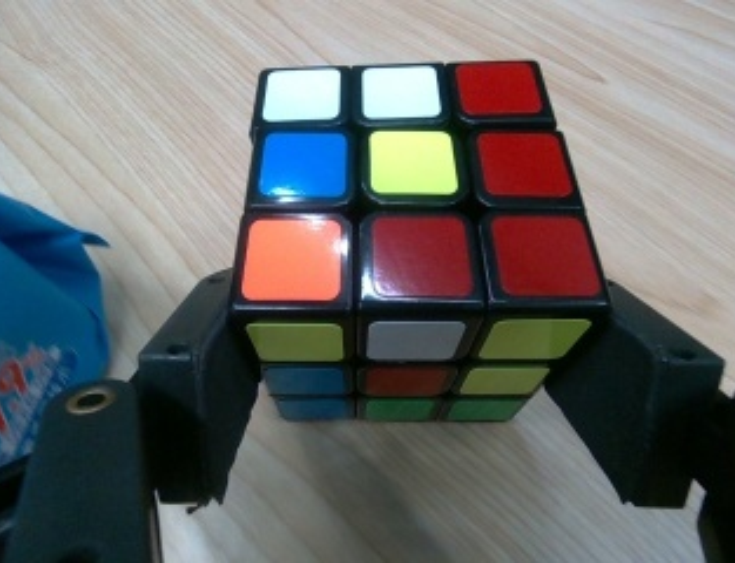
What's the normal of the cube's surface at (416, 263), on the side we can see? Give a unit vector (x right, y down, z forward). [0.04, -0.48, -0.88]
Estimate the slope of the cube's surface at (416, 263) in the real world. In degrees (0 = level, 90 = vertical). 3 degrees.
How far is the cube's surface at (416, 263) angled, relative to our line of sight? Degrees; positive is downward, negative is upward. -31
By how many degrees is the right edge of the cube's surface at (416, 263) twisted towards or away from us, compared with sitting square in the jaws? 0 degrees.
